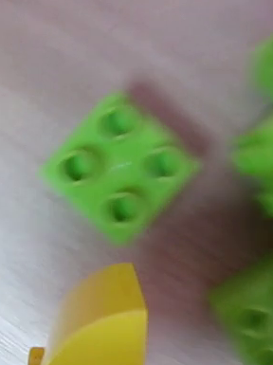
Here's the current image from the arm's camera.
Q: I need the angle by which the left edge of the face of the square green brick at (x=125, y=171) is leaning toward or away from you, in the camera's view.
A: toward me by 4 degrees
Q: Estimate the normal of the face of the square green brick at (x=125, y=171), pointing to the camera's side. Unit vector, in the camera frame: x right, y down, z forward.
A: (0.09, 0.02, -1.00)
